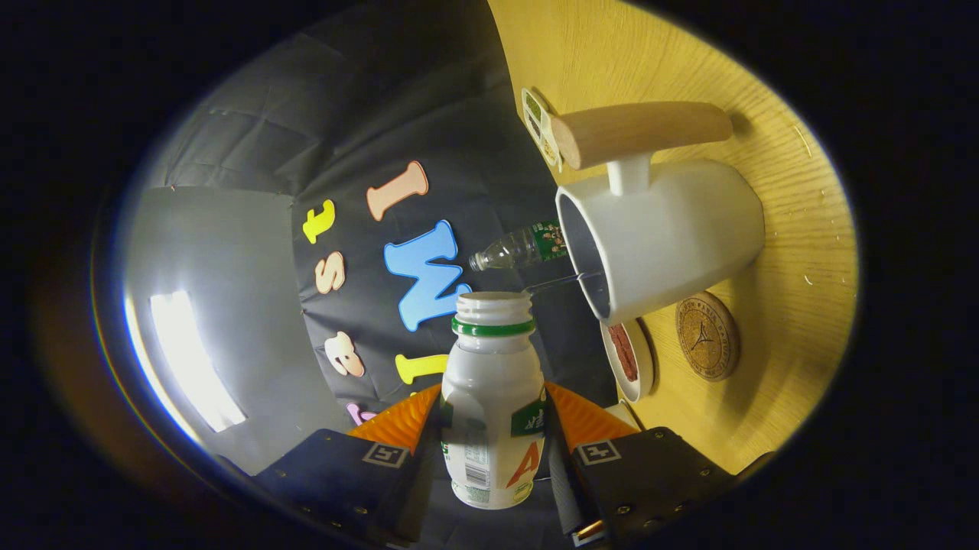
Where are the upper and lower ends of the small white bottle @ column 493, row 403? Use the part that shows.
column 495, row 292 and column 491, row 509
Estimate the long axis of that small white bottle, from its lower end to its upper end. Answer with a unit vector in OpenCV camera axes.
[0.02, -0.99, 0.11]
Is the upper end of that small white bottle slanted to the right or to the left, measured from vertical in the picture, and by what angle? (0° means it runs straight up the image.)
1 deg right
